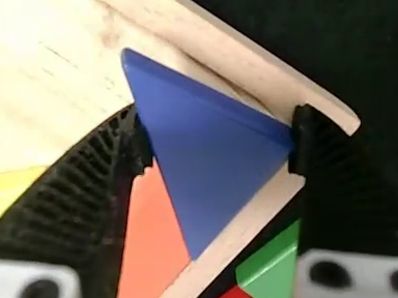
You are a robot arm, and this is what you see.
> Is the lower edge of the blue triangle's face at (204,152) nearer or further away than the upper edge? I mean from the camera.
Further away
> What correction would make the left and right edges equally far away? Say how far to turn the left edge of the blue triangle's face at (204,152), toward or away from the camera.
Turn it 1 degree toward the camera
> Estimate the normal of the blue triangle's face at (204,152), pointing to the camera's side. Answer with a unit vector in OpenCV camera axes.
(-0.03, 0.61, -0.79)
